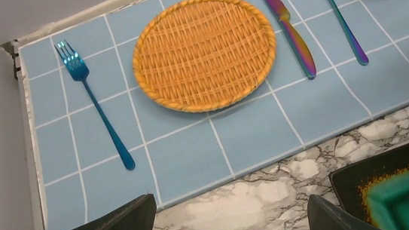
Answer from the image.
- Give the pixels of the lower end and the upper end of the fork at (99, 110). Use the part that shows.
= (132, 169) and (61, 41)
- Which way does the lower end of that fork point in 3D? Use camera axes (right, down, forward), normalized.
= x=0.50, y=0.71, z=-0.50
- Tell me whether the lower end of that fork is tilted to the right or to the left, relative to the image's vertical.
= To the right.
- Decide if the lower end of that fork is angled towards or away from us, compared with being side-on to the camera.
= Towards us.
